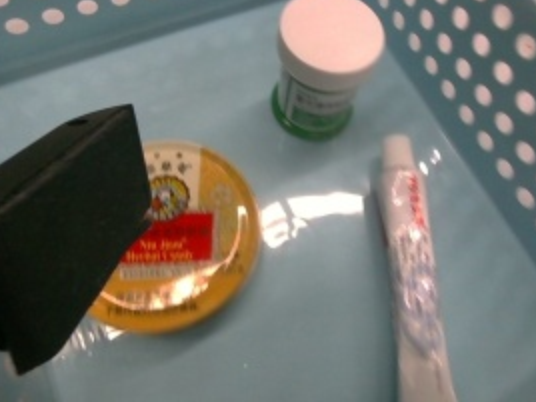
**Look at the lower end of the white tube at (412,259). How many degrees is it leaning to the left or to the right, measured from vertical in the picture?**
To the right by 7 deg.

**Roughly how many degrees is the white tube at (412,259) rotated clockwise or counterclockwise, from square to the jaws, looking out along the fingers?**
Counterclockwise by 3 deg.

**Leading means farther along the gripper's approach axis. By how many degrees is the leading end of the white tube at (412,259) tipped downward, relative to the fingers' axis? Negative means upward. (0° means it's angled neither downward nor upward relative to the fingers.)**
-48

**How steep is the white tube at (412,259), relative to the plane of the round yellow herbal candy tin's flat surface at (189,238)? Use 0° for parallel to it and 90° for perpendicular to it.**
1 deg.

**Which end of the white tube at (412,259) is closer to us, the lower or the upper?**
The lower end.

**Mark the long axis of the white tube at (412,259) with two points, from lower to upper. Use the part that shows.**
(428,401) and (397,134)

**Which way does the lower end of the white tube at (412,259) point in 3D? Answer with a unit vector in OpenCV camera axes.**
(-0.01, 0.94, -0.33)

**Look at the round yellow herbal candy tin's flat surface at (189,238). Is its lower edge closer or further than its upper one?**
Closer.

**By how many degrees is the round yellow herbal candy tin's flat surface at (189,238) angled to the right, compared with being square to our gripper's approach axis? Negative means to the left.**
11

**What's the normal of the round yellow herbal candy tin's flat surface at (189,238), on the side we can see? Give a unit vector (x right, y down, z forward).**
(0.00, -0.32, -0.95)

